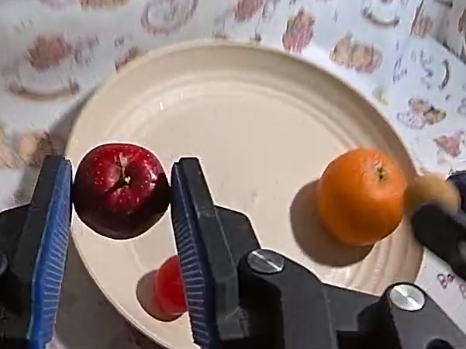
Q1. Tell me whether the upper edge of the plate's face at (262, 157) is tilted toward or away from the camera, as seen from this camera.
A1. away from the camera

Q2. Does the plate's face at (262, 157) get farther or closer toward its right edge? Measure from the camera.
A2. farther

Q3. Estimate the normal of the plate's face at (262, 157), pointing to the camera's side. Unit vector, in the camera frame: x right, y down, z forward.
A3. (0.29, -0.46, -0.84)

